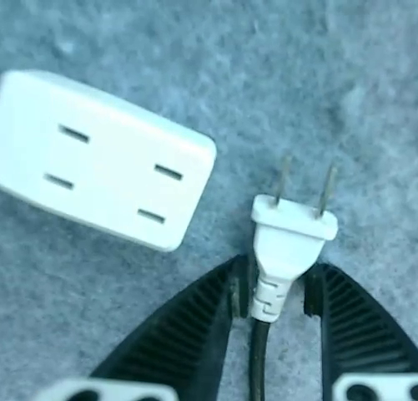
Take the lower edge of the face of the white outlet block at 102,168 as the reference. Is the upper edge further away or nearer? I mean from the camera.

Nearer.

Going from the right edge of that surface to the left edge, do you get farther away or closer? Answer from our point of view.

Farther away.

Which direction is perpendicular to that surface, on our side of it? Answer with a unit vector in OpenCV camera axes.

(-0.11, 0.34, -0.93)

